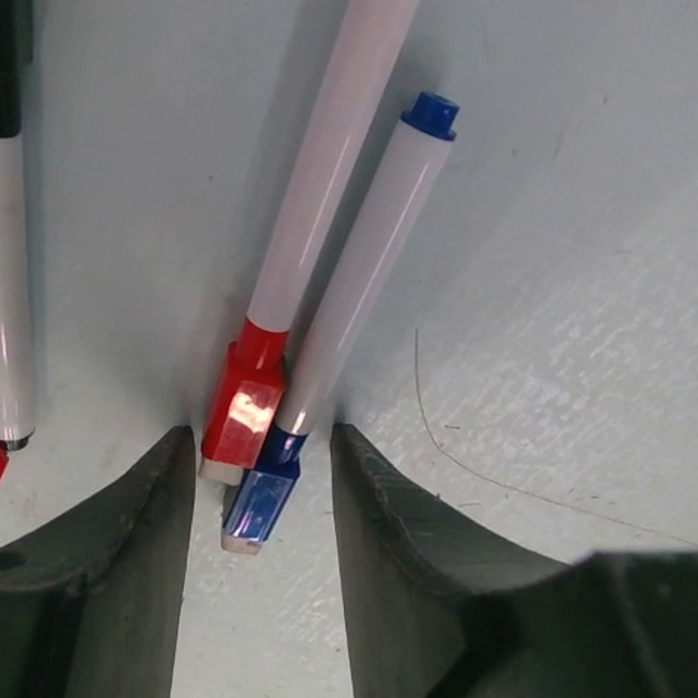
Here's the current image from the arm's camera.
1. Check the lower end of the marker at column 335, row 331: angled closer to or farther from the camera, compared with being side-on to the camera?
Farther
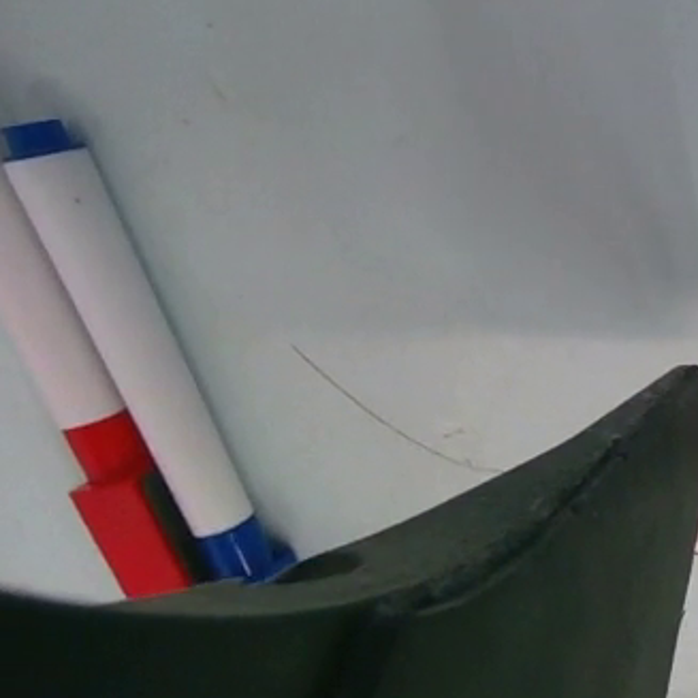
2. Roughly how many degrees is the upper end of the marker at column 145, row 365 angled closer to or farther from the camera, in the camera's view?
4° closer
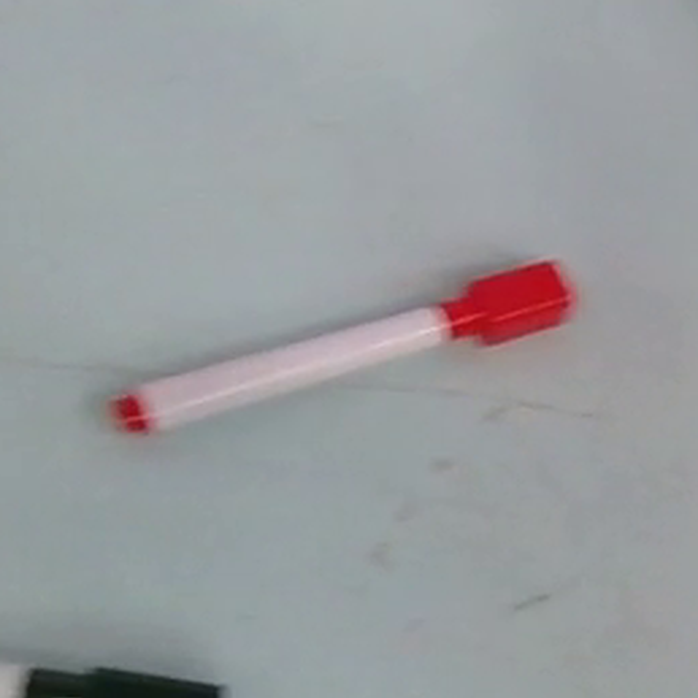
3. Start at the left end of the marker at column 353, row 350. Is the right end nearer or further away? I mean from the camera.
Further away
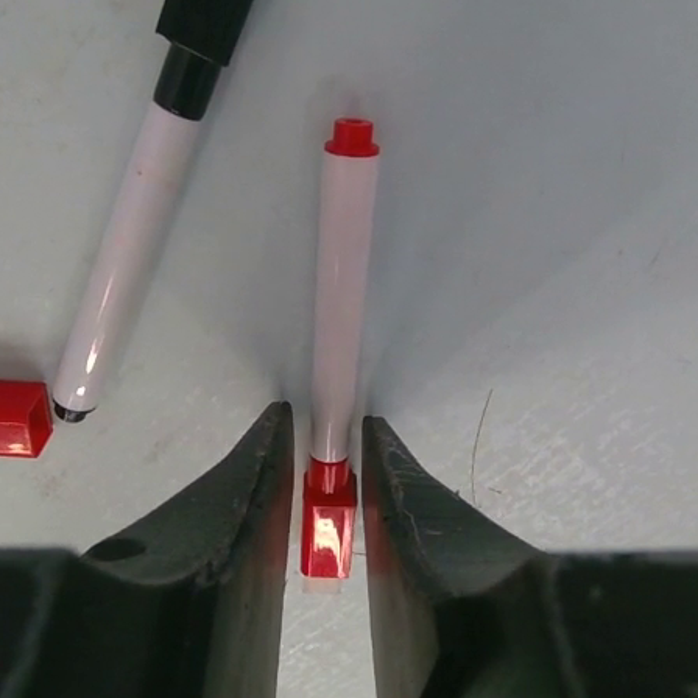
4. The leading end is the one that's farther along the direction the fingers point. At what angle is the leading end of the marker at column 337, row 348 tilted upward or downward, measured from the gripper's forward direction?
68° up
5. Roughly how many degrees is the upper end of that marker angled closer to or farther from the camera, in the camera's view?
32° closer
